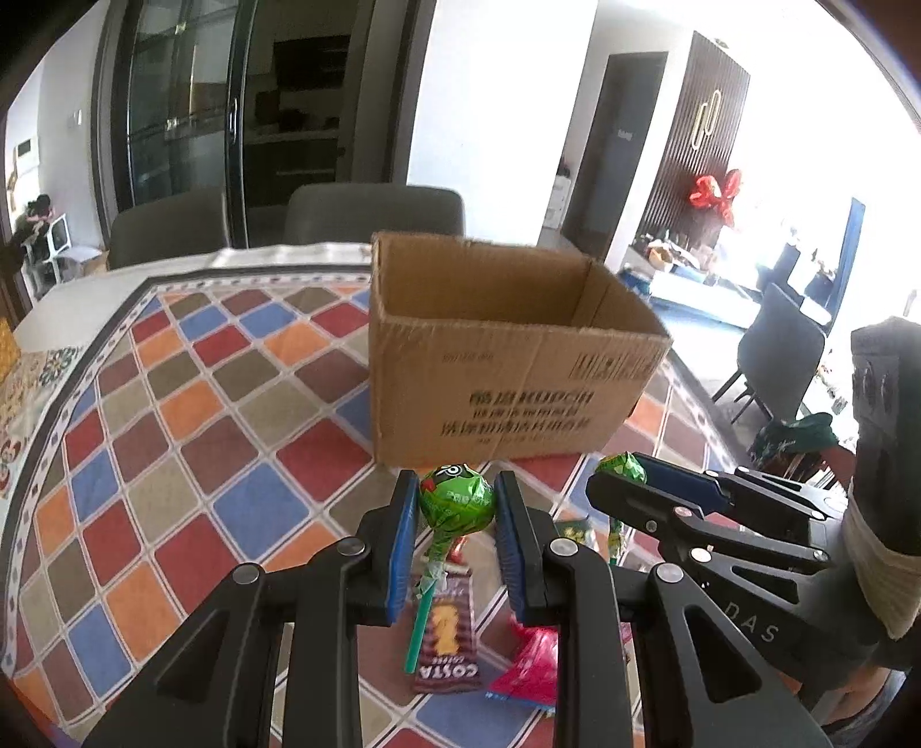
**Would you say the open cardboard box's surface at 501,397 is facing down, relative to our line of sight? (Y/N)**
Y

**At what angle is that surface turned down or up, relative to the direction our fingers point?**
32° down

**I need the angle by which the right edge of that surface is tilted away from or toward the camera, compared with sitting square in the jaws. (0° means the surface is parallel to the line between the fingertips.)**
9° away from the camera

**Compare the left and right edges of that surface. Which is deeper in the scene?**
the right edge

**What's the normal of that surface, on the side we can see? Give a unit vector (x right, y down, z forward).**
x=0.17, y=0.69, z=-0.70

